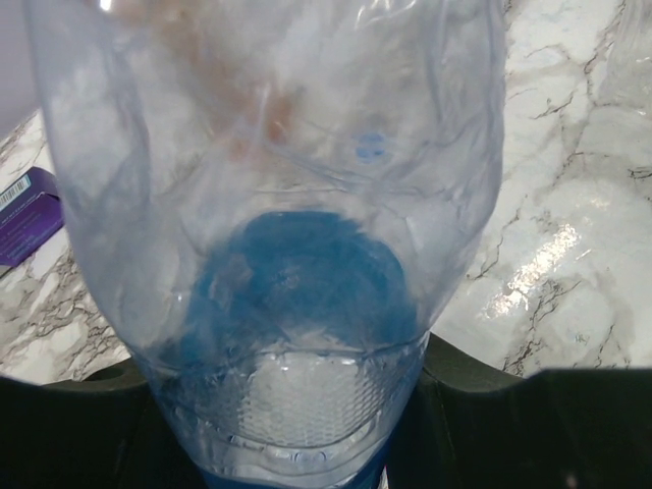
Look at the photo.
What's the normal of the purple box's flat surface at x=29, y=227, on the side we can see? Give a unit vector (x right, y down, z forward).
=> (0.57, 0.59, -0.58)
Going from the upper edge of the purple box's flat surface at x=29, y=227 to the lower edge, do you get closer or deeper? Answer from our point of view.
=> deeper
